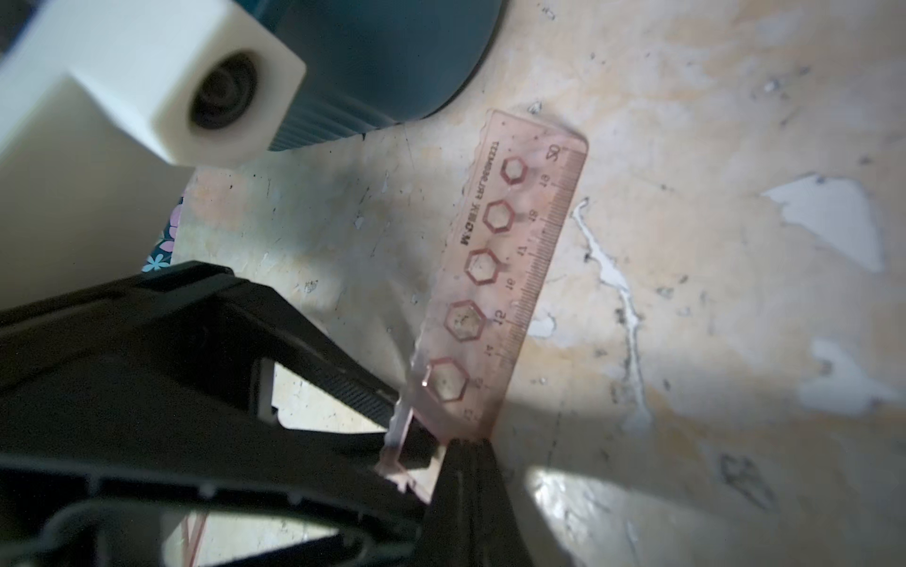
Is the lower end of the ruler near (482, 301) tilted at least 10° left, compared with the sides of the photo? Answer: yes
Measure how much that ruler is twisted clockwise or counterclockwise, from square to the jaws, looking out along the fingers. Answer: clockwise by 21°
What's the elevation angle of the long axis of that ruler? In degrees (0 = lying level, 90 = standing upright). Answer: 4°
